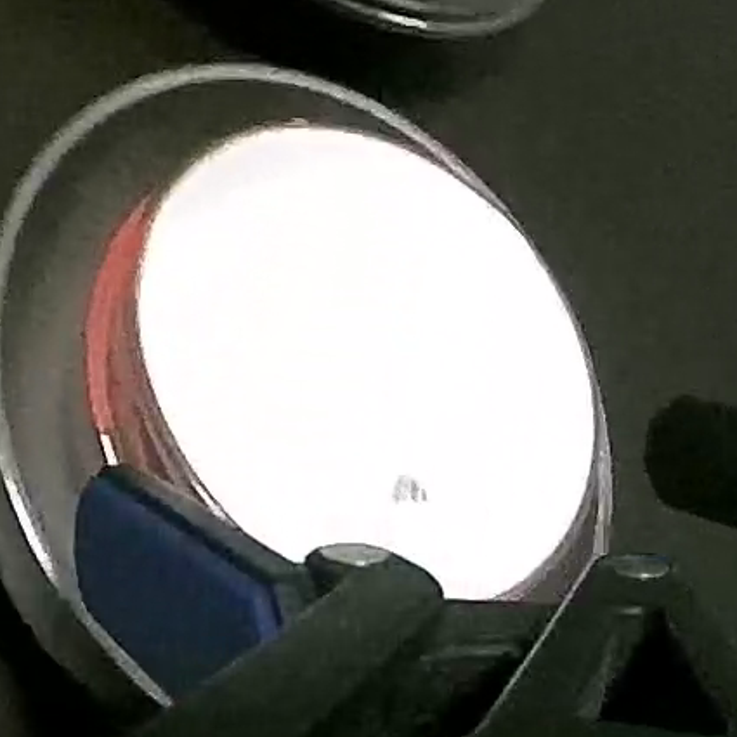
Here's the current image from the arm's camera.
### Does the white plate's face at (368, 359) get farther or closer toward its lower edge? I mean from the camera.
Closer.

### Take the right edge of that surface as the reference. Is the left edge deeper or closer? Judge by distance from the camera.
Closer.

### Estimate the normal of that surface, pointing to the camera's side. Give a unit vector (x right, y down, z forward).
(0.49, -0.46, -0.74)

